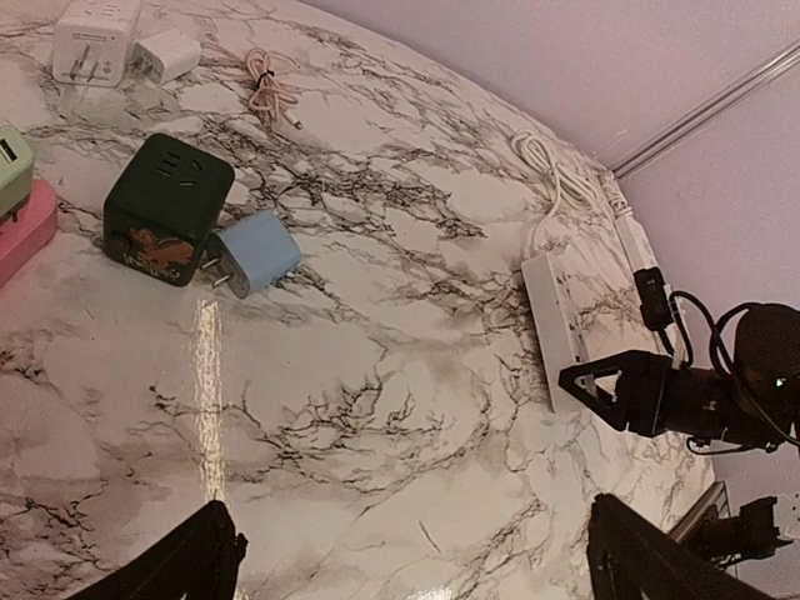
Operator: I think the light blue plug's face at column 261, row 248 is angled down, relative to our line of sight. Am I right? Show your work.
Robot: Normal (right, down, forward): x=0.56, y=-0.38, z=-0.74
Result: nope
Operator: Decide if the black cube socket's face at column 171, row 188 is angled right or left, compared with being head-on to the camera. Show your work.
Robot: Normal (right, down, forward): x=0.54, y=-0.39, z=-0.74
Result: right
